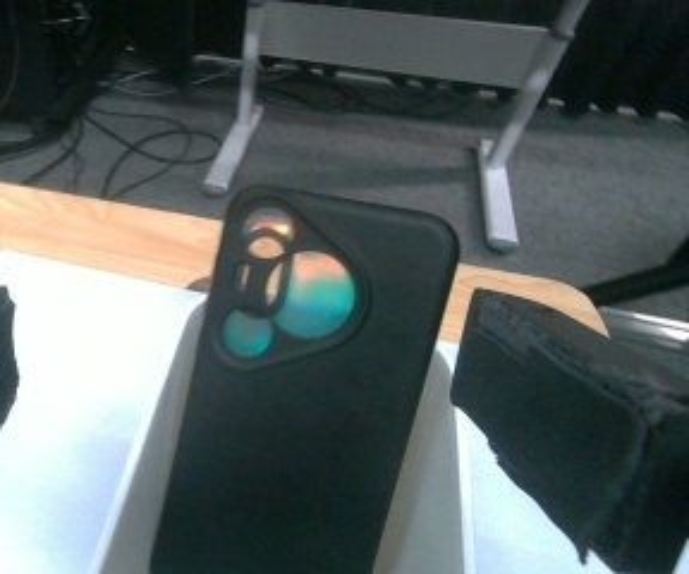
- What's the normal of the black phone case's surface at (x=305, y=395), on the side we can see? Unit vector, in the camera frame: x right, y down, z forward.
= (0.03, 0.07, -1.00)
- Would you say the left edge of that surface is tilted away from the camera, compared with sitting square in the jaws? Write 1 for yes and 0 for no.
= 1
